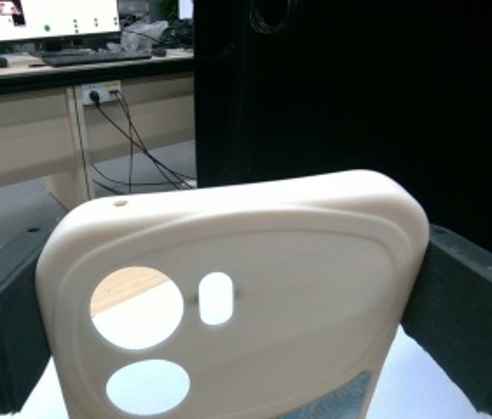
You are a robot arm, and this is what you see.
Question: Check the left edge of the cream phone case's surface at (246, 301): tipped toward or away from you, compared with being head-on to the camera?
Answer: toward me

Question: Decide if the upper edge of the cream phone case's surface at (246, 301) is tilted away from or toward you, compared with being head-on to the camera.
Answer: toward me

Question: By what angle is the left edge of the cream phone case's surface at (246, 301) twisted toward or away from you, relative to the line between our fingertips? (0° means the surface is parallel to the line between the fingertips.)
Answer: toward me by 7°

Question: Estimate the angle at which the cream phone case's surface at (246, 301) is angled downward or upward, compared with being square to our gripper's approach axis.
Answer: downward by 3°

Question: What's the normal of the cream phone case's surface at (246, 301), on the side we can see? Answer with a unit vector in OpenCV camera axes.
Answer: [0.24, 0.35, -0.90]

